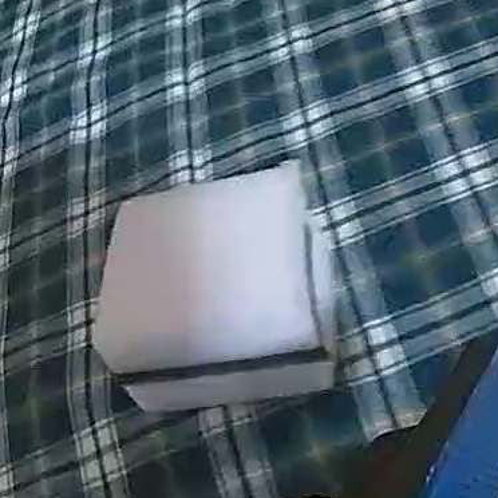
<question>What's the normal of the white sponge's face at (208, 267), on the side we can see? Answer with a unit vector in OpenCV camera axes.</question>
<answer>x=-0.32, y=-0.55, z=-0.77</answer>
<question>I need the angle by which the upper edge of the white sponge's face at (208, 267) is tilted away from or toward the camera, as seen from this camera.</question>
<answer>away by 35°</answer>
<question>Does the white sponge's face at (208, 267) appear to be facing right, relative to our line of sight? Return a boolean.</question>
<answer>false</answer>
